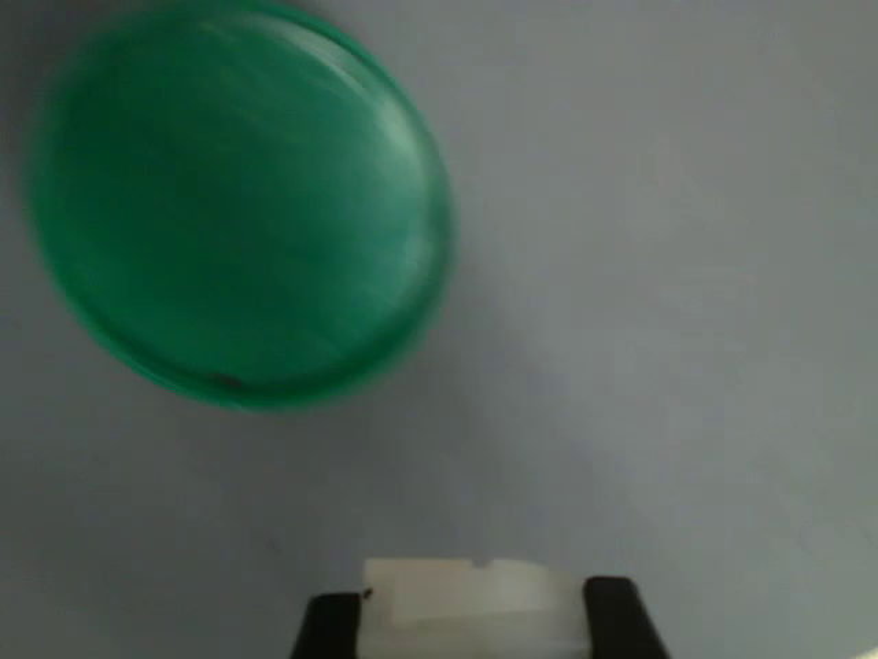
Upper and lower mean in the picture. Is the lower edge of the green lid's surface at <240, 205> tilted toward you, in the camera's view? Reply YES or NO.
NO

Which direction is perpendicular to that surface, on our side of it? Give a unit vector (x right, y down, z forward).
x=0.06, y=0.37, z=-0.93

